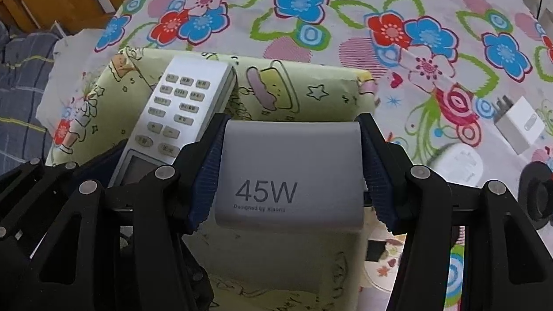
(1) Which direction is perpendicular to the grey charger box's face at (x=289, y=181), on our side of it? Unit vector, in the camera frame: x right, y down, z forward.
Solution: x=-0.15, y=-0.13, z=-0.98
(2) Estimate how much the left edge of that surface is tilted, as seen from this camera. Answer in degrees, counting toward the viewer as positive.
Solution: -6
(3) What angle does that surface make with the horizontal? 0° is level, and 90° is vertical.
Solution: 13°
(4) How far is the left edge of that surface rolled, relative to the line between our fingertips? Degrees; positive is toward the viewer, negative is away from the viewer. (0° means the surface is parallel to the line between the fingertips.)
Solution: -6
